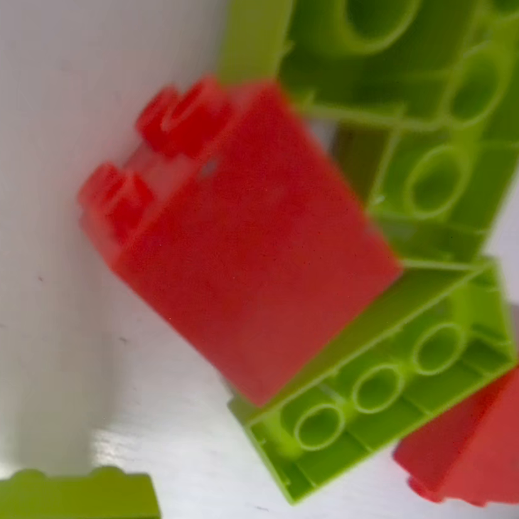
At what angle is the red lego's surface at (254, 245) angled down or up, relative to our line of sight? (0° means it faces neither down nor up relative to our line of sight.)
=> down by 16°
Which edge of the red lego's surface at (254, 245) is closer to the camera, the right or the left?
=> the left edge
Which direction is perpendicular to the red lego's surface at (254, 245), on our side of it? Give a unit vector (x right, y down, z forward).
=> (0.49, 0.27, -0.83)
